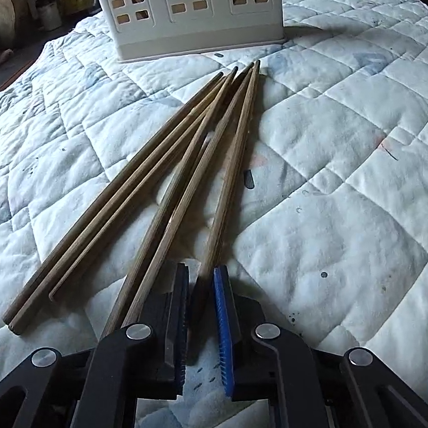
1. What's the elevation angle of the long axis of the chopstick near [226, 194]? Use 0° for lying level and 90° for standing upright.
0°
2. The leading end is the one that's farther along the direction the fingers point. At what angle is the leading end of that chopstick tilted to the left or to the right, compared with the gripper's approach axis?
To the right by 18°
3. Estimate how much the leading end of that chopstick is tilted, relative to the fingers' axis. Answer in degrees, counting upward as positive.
37
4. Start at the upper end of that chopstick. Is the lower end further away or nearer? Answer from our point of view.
Nearer
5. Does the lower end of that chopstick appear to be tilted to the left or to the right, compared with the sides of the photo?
To the left
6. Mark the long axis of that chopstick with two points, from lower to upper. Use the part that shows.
[191, 326] and [258, 60]
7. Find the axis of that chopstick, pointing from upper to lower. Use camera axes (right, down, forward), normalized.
(-0.22, 0.79, -0.57)
